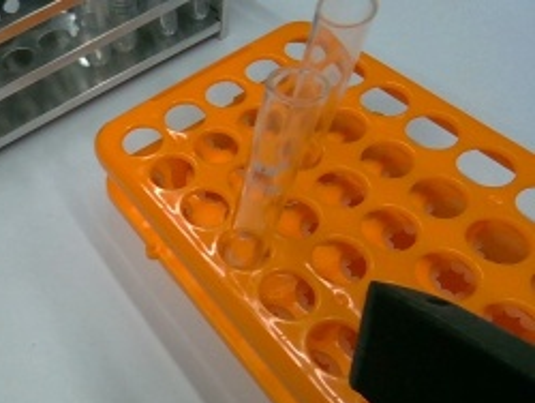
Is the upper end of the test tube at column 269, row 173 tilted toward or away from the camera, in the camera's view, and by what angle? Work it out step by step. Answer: Ends: upper column 303, row 68; lower column 239, row 269
Axis, lower to upper (right, down, forward): x=0.19, y=-0.63, z=-0.75
Result: toward the camera by 48 deg
